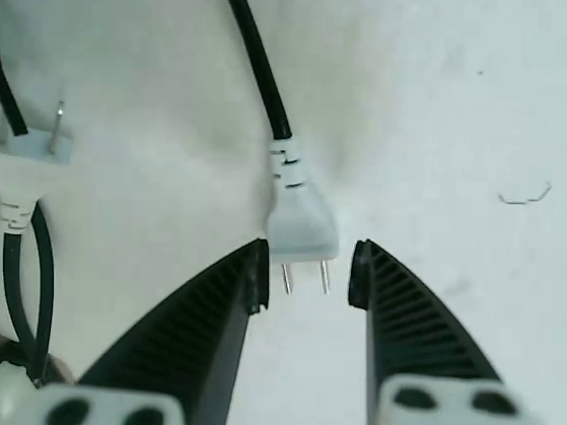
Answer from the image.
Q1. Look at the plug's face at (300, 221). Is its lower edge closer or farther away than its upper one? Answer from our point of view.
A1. farther away

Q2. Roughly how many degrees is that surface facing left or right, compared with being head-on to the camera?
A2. 6° left

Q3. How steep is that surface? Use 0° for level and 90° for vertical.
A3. 6°

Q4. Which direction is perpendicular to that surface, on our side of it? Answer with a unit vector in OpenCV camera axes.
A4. [-0.13, 0.44, -0.89]

